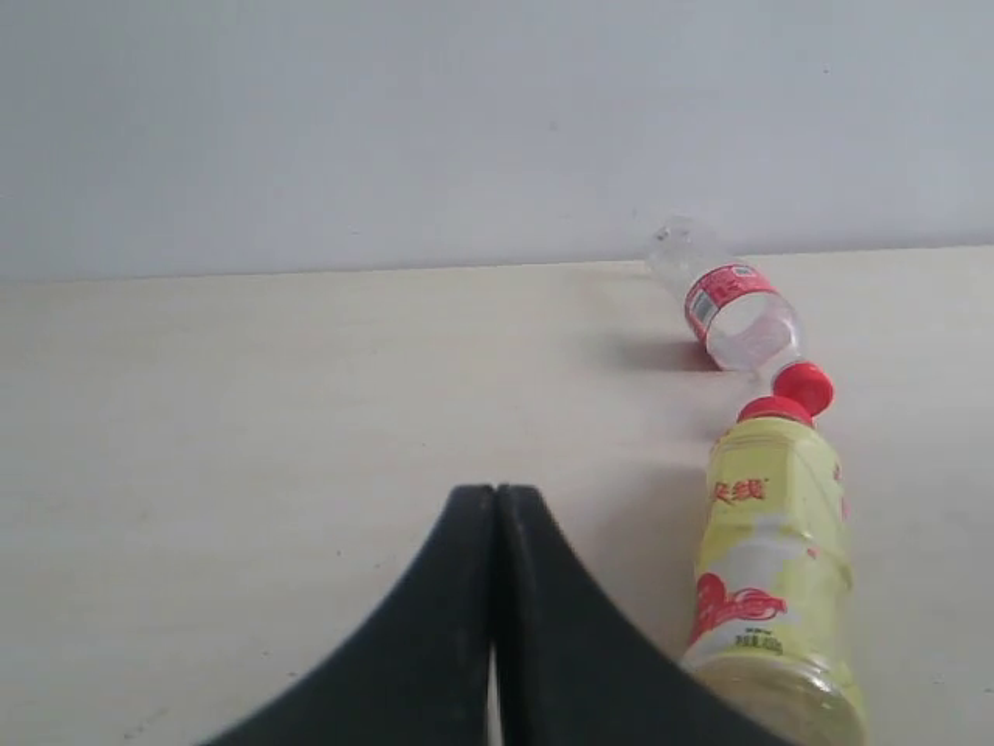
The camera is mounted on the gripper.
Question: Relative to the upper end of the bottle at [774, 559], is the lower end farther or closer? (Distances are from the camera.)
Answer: Closer

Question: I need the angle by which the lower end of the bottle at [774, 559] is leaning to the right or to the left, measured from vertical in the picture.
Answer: 0 degrees

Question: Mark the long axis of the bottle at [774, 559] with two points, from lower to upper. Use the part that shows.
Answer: [774, 741] and [774, 397]

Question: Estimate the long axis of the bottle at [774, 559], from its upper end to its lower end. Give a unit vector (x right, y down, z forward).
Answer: x=-0.30, y=0.52, z=-0.80

